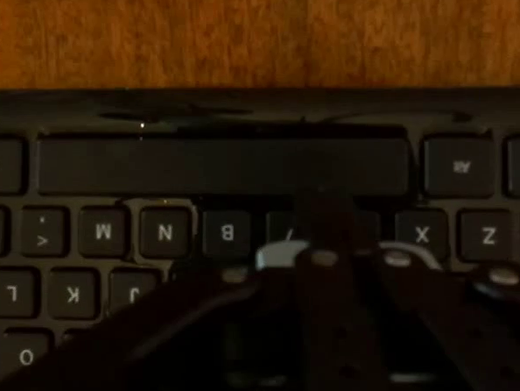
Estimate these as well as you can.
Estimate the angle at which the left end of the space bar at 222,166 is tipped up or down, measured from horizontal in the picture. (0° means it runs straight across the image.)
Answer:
1° down
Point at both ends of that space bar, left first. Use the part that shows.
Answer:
38,170 and 409,162
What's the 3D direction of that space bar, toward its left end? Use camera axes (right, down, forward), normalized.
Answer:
x=-1.00, y=0.02, z=-0.01
